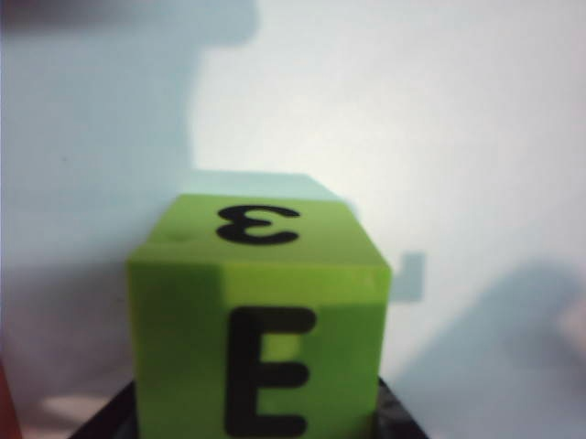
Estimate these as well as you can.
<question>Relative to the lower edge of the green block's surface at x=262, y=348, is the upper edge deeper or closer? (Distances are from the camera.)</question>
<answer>Closer</answer>
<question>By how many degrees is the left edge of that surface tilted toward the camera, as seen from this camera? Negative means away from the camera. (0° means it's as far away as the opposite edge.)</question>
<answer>2</answer>
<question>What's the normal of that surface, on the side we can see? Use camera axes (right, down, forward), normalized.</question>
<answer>x=0.09, y=0.26, z=-0.96</answer>
